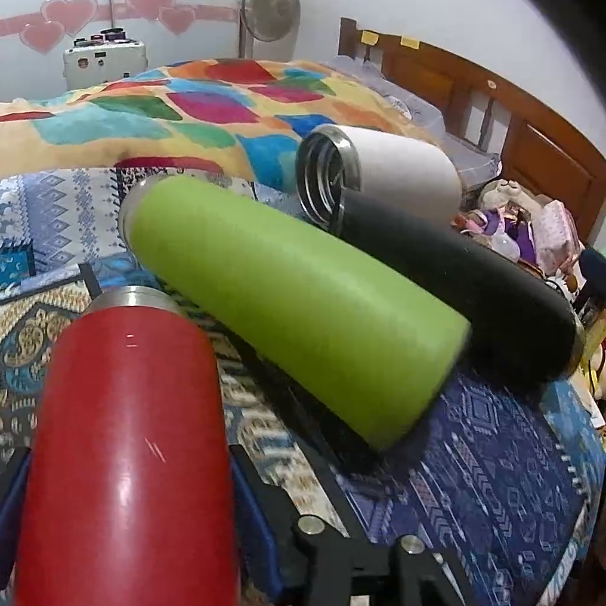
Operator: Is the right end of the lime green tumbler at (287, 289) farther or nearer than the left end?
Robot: nearer
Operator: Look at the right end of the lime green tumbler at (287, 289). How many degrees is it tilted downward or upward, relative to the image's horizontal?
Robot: down by 34°
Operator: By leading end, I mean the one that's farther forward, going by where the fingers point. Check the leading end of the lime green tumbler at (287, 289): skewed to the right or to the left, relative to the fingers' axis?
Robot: left
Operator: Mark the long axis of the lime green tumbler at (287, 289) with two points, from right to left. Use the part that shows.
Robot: (431, 401) and (126, 197)
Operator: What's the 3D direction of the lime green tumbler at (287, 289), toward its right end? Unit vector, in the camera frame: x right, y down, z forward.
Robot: [0.79, 0.52, -0.34]
